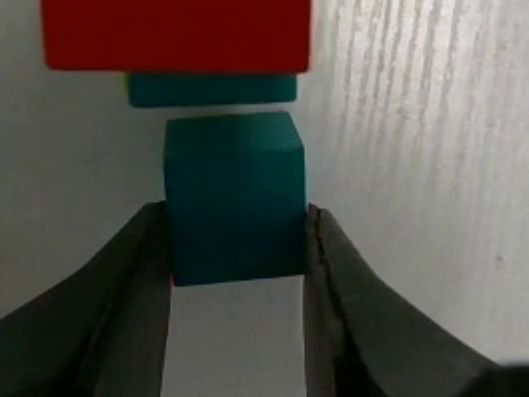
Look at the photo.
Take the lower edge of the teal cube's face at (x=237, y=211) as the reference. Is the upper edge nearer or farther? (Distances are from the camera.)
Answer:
Nearer
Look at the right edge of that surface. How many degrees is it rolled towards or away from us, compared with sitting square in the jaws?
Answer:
Away by 5 deg
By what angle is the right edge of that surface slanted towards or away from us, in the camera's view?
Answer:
Away by 2 deg
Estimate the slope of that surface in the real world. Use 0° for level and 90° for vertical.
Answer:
4 deg
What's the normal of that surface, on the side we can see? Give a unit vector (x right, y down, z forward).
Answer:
x=0.07, y=0.27, z=-0.96
